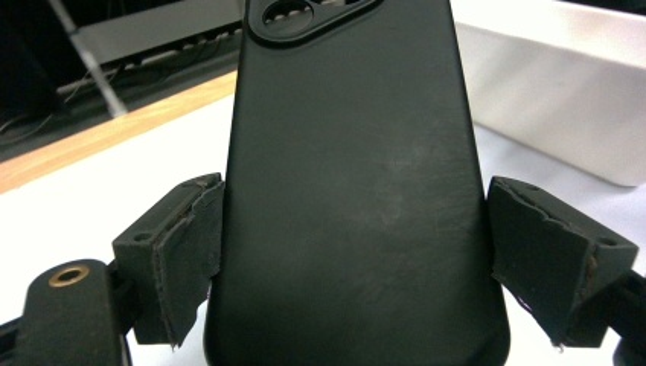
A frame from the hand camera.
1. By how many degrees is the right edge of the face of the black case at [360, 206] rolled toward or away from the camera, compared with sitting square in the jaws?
0 deg
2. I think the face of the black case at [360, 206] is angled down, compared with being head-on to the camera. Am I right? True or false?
False
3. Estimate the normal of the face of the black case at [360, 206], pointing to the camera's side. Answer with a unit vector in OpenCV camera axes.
x=0.00, y=-0.30, z=-0.95
